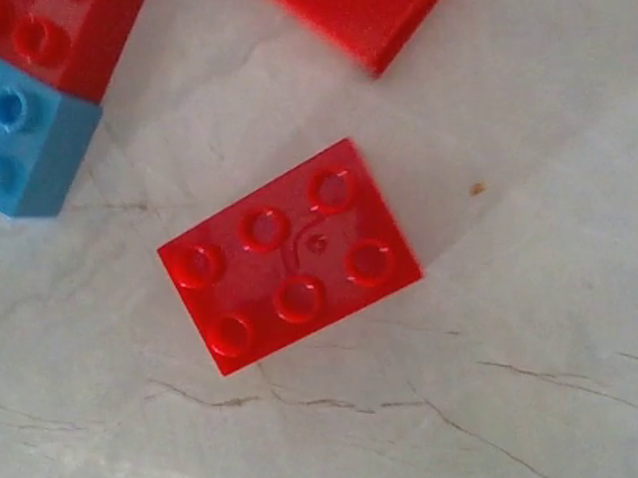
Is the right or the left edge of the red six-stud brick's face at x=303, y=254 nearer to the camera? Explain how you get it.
Normal (right, down, forward): [-0.14, 0.01, -0.99]
Result: The right edge

